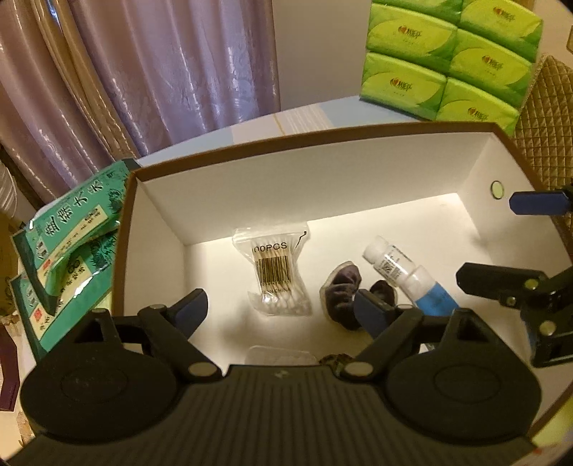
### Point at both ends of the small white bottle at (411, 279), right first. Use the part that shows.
(451, 315) and (368, 244)

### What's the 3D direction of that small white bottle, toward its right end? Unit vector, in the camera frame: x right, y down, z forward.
[0.68, 0.60, -0.42]

